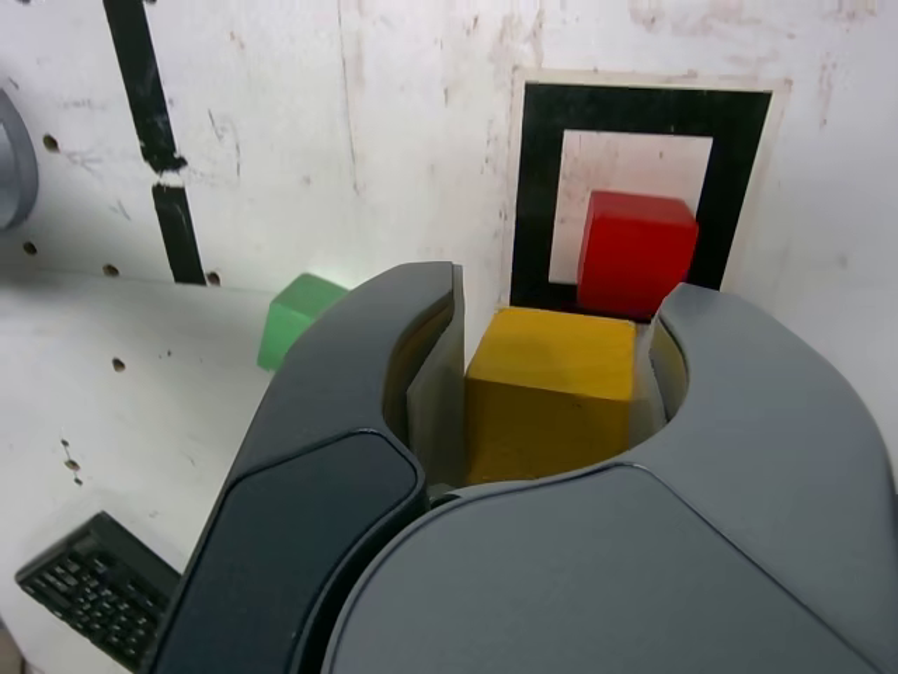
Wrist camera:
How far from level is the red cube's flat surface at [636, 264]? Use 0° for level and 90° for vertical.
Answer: 4 degrees
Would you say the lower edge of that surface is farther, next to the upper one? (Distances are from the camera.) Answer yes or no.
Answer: yes
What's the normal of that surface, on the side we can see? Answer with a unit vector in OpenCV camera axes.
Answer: x=-0.25, y=0.42, z=-0.87
